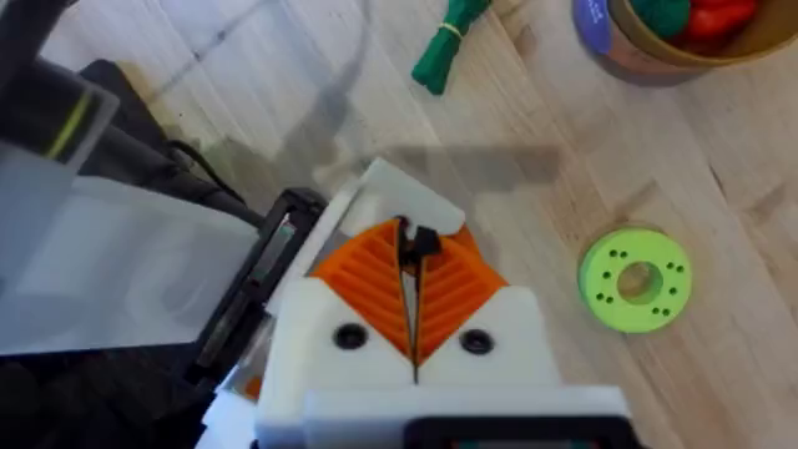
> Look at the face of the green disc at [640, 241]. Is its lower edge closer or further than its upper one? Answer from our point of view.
further
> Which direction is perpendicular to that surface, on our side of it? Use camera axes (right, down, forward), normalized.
[-0.05, 0.14, -0.99]
